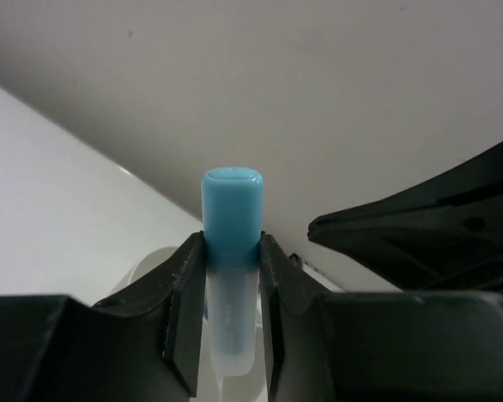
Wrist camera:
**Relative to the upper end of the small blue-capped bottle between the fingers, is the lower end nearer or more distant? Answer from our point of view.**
More distant

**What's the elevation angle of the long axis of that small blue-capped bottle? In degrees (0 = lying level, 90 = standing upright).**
50 degrees

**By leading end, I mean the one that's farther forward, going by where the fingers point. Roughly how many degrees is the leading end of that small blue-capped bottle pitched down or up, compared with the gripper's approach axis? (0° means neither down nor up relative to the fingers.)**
Up by 68 degrees

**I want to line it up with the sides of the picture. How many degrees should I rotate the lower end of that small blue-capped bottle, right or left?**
0 degrees

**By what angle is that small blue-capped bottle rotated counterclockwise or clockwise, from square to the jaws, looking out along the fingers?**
Clockwise by 2 degrees

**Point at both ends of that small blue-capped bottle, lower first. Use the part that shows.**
(231, 375) and (230, 167)

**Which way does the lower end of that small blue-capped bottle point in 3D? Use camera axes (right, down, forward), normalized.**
[-0.03, 0.88, 0.47]

